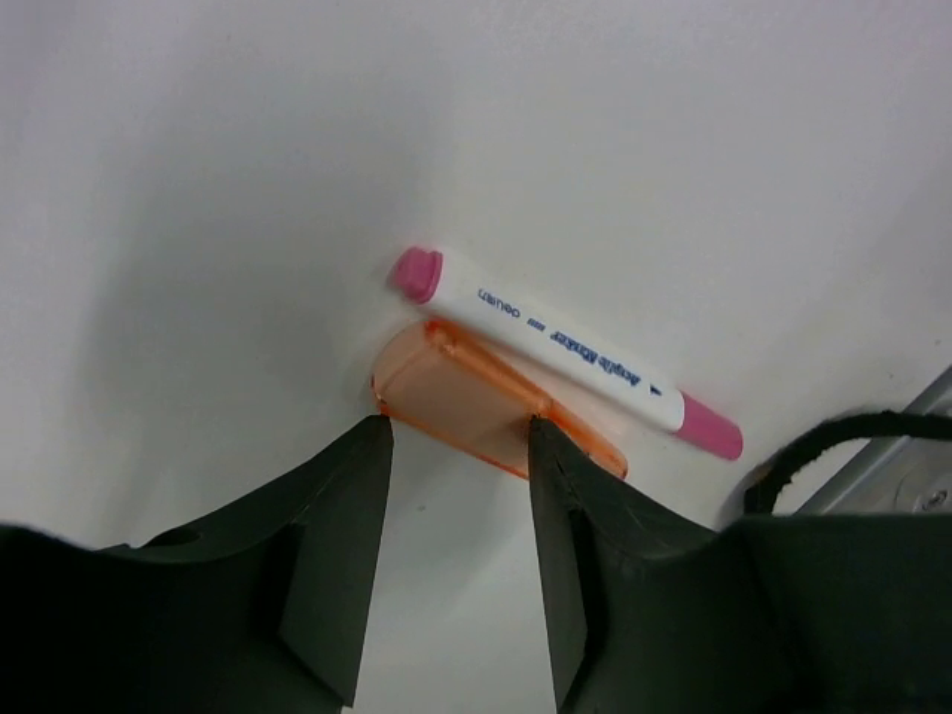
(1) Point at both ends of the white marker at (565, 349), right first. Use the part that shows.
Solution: (743, 448) and (400, 257)
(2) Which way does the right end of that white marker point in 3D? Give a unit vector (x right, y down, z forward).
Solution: x=0.80, y=0.40, z=0.45
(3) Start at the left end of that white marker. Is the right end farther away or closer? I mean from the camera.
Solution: farther away
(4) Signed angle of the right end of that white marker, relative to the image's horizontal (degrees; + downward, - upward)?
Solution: 29
